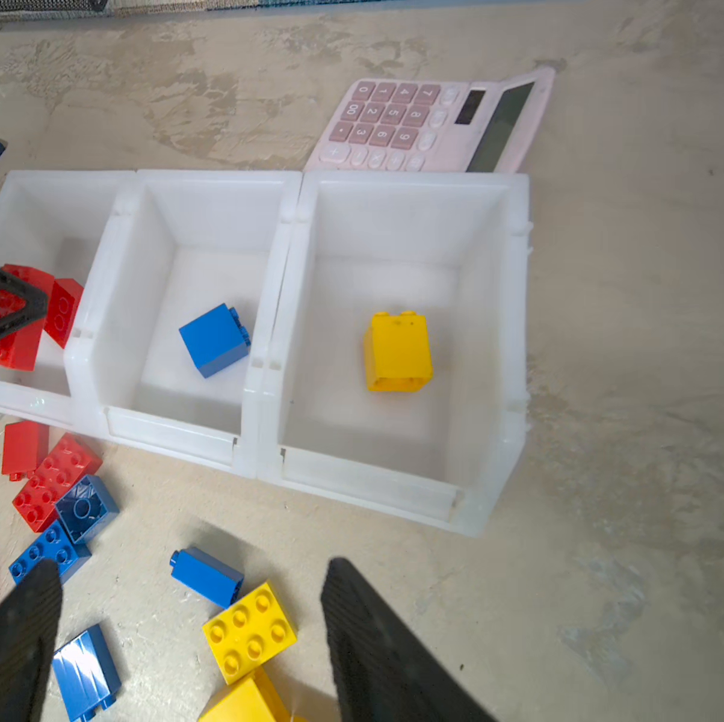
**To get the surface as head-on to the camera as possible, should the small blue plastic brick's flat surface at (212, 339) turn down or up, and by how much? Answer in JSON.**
{"turn": "down", "degrees": 19}

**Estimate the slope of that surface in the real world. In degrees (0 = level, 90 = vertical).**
4°

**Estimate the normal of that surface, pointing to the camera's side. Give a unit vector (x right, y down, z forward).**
[0.14, -0.27, -0.95]

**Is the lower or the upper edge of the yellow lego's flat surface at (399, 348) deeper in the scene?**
upper

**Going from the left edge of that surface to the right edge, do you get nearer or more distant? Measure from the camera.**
more distant

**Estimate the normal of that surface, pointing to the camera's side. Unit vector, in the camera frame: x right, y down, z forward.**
[0.16, -0.34, -0.93]

